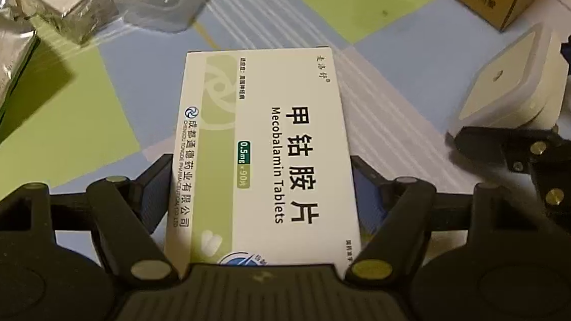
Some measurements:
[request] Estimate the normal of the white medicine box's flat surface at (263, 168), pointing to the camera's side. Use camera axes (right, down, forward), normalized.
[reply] [0.01, -0.44, -0.90]
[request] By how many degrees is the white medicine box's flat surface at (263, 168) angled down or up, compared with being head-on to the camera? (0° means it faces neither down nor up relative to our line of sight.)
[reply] 25 deg up
